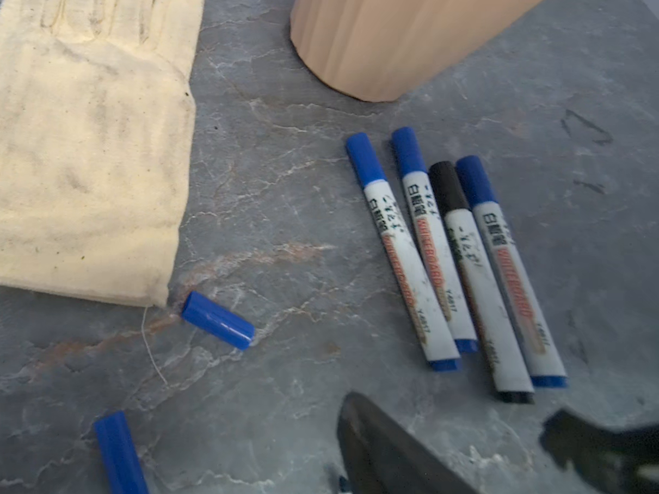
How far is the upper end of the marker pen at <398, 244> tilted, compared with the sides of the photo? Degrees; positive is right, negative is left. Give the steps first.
Ends: upper <355, 134>; lower <447, 371>
Result: -21
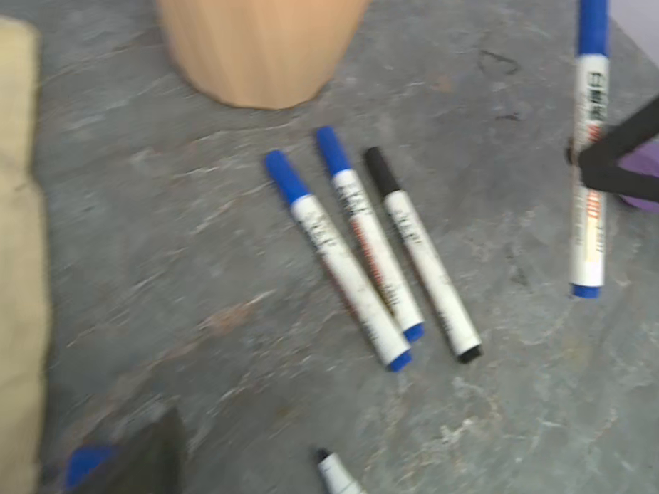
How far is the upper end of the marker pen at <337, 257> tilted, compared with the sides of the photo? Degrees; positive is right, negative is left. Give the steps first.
Ends: upper <271, 151>; lower <404, 366>
Result: -32
